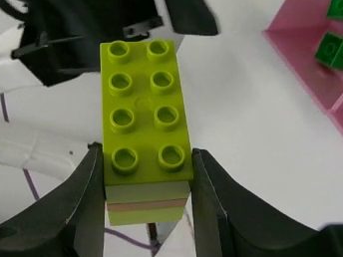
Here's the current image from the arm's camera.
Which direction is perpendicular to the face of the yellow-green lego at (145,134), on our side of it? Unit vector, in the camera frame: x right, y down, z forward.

(0.02, -0.52, -0.85)

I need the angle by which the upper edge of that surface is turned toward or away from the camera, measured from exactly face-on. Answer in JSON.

{"direction": "away", "degrees": 31}

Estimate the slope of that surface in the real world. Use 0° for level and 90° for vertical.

63°

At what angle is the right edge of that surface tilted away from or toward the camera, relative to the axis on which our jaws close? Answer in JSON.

{"direction": "toward", "degrees": 1}

